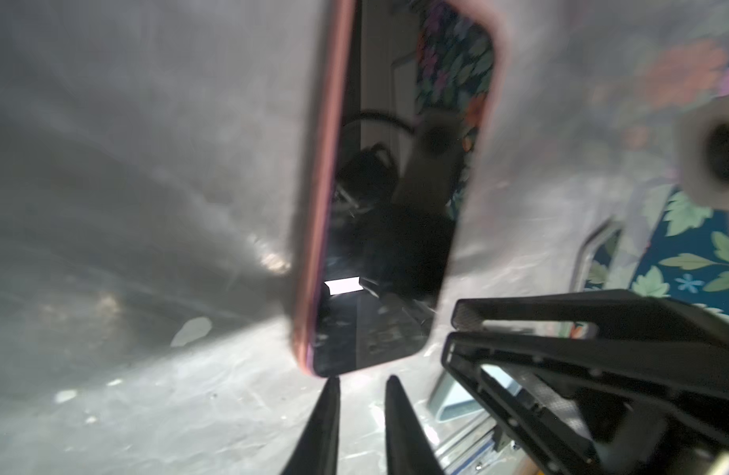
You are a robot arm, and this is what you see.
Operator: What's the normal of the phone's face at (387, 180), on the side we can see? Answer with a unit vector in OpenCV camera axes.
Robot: (0.49, 0.31, -0.82)
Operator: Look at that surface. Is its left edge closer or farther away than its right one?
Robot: closer
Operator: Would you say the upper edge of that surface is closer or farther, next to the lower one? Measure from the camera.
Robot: closer
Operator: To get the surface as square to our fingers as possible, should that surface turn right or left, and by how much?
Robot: turn it left by 29°
